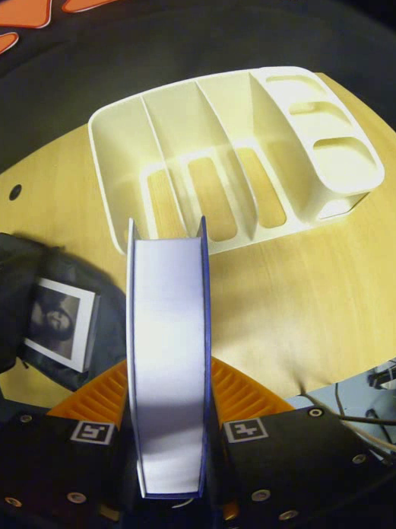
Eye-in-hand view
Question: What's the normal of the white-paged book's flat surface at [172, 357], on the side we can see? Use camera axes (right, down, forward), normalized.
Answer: x=0.13, y=-0.23, z=-0.96

